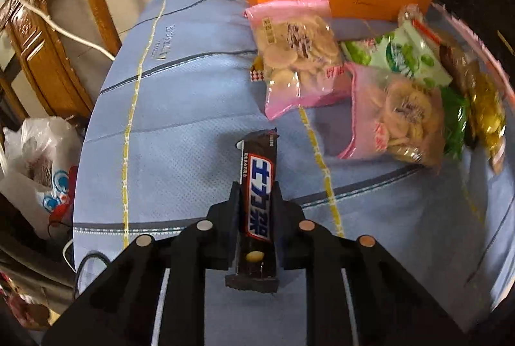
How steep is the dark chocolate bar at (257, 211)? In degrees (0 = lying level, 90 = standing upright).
5 deg
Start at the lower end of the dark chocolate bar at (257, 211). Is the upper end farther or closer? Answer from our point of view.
farther
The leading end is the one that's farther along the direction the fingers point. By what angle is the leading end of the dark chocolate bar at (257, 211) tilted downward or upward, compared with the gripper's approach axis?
up by 44 deg
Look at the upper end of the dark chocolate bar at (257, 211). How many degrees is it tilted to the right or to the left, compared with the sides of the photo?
right by 3 deg
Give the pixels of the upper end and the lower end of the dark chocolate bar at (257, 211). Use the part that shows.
(261, 129) and (253, 292)
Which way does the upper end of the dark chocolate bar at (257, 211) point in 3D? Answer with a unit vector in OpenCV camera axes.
x=0.04, y=-0.93, z=0.37
